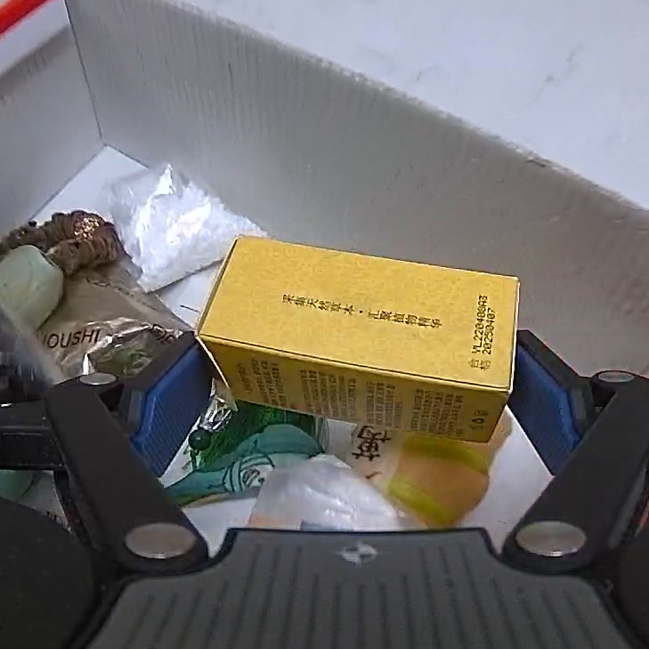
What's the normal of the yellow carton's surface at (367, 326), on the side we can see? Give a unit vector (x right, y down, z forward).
x=-0.08, y=-0.50, z=-0.86
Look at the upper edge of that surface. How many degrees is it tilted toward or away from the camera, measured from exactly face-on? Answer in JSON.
{"direction": "away", "degrees": 30}
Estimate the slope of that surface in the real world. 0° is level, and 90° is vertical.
5 deg
